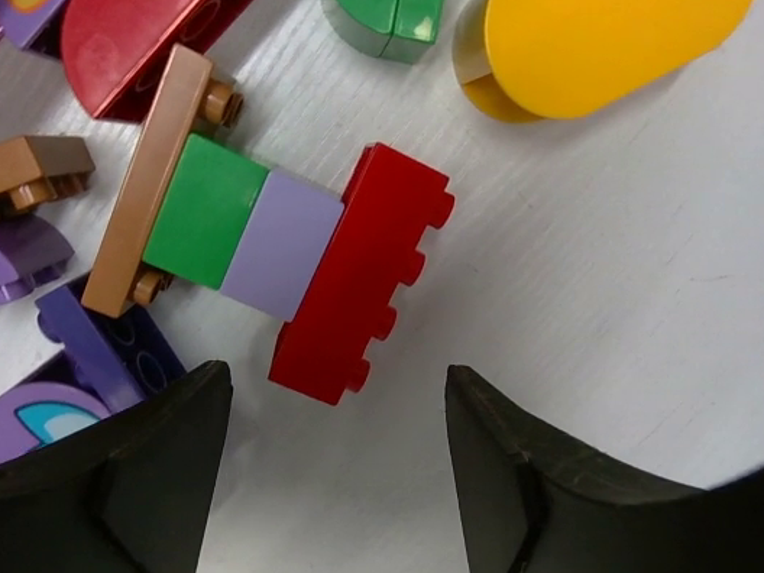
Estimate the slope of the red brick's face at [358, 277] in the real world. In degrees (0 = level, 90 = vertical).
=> 2 degrees
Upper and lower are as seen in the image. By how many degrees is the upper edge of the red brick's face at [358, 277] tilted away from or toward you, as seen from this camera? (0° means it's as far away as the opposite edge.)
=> 13 degrees toward
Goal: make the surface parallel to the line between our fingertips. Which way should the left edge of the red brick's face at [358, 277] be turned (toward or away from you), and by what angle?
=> Turn it 5 degrees away from me
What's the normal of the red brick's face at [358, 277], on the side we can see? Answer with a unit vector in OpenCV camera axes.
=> x=0.12, y=0.25, z=-0.96
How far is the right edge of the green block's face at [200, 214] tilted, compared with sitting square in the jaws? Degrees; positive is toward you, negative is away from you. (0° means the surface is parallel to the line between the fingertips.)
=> -6
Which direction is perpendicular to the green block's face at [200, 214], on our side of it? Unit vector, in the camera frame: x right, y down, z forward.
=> x=0.15, y=0.22, z=-0.97
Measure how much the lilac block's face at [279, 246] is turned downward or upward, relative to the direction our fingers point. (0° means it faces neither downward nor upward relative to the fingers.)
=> 37 degrees up
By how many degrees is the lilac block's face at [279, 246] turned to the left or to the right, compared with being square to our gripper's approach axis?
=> 5 degrees right
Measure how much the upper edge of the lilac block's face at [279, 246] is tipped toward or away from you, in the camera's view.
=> 7 degrees toward
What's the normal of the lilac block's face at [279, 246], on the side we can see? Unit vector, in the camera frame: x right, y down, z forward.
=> x=0.11, y=0.18, z=-0.98
